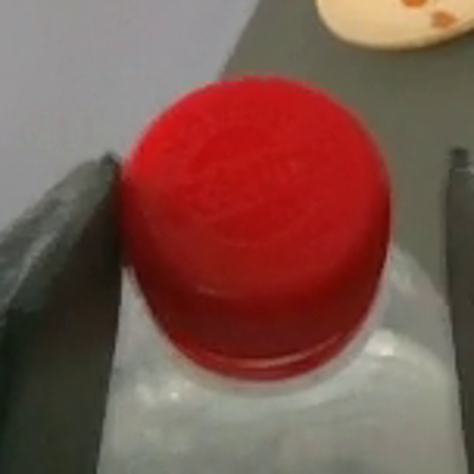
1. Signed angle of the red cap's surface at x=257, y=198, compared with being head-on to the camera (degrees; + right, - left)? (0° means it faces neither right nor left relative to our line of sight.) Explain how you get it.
Normal (right, down, forward): [-0.08, -0.42, -0.90]
Result: -4
